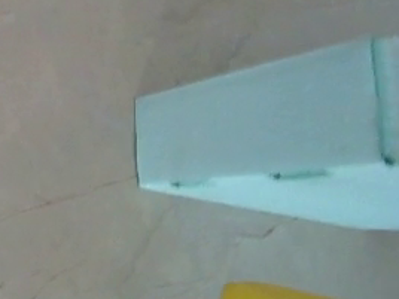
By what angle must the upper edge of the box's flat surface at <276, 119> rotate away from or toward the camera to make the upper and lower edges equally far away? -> turn it toward the camera by 8°
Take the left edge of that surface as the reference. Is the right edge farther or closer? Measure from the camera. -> closer
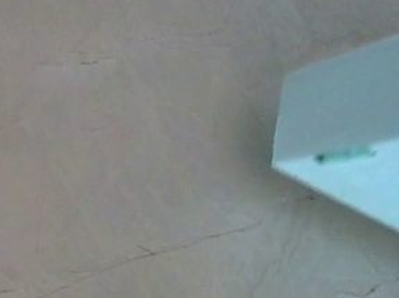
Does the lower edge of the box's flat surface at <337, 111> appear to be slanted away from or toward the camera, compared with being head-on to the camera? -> toward the camera
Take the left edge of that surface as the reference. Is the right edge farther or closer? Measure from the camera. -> closer
